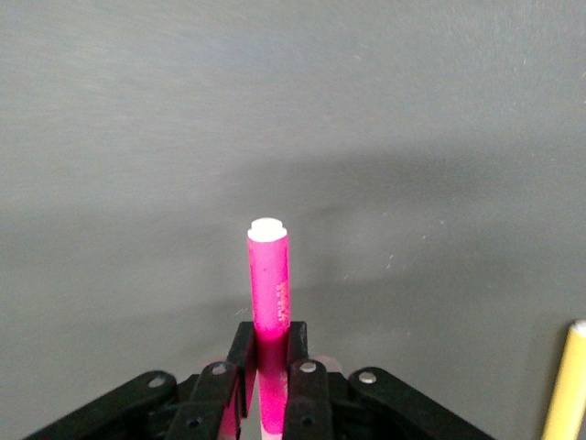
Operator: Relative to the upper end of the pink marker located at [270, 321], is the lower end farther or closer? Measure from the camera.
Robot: Farther.
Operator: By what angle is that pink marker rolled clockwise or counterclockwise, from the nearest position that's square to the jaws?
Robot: 0°.
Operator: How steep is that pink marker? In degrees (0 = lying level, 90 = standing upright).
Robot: 0°.
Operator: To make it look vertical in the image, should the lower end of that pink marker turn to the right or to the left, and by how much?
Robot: Turn it 2° to the left.
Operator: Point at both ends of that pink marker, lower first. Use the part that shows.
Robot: [275, 439] and [266, 218]
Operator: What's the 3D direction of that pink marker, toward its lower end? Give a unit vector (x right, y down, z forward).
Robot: x=0.01, y=0.96, z=0.28
